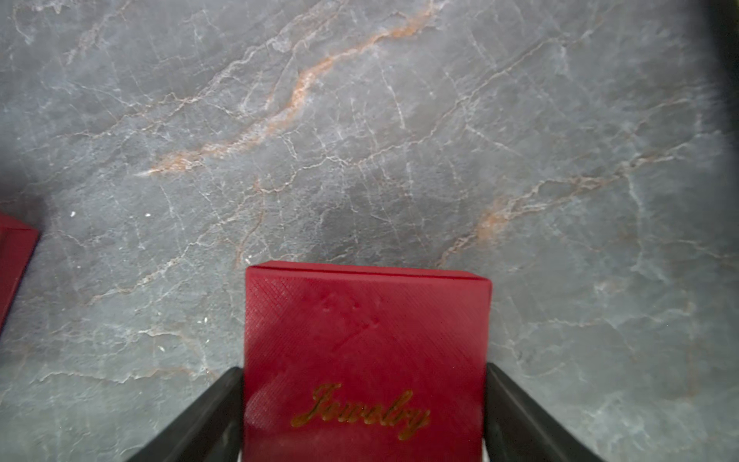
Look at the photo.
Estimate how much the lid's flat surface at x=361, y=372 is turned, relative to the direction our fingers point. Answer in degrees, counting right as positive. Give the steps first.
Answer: Normal (right, down, forward): x=0.01, y=0.00, z=-1.00
Fingers: x=-0.02, y=-0.45, z=0.89
Result: -1
